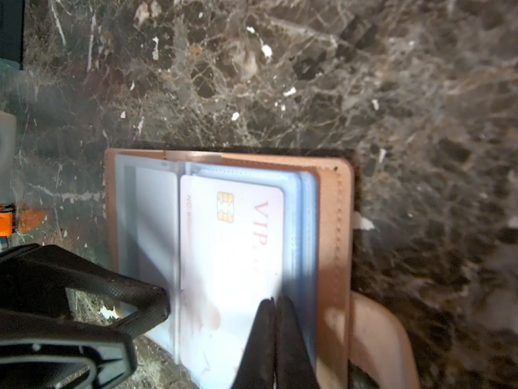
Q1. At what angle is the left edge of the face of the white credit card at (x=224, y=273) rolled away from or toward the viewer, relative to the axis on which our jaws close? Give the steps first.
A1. Normal (right, down, forward): x=-0.58, y=0.15, z=-0.80
Line between the fingertips: x=1.00, y=0.00, z=-0.04
Result: Away by 33 degrees

